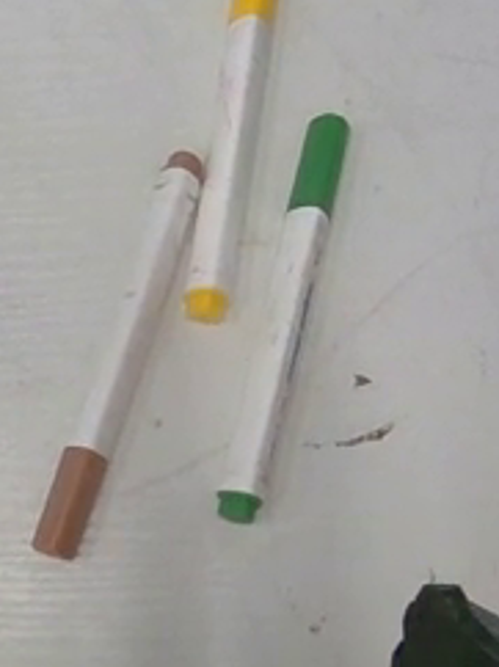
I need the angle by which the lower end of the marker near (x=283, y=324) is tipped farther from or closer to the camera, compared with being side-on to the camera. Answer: 19° closer.
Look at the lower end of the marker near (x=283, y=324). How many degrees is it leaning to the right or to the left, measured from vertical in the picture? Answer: 13° left.
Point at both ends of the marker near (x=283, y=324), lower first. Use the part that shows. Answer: (x=236, y=523) and (x=333, y=114)
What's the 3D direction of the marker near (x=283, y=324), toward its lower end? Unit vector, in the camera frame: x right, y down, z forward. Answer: x=-0.22, y=0.93, z=-0.31
